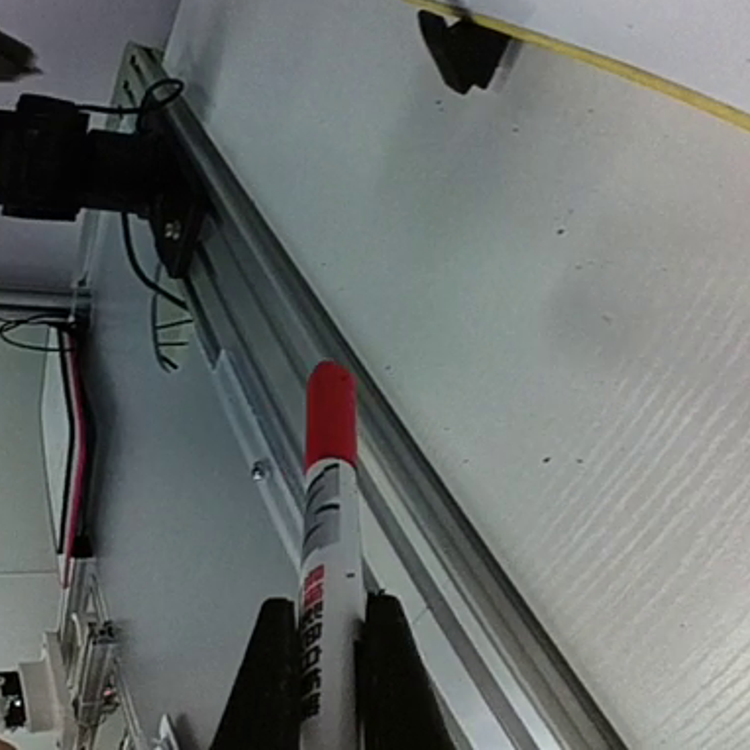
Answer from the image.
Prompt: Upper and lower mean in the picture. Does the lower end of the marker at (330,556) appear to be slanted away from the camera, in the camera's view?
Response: no

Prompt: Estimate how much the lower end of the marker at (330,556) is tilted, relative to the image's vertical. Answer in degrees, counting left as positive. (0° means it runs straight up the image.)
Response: 2

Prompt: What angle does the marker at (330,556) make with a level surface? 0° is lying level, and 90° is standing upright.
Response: 30 degrees

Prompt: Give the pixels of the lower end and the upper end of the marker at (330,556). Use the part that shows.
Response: (324,749) and (336,362)

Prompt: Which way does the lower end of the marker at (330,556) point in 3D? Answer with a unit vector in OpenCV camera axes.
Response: x=0.04, y=0.37, z=-0.93

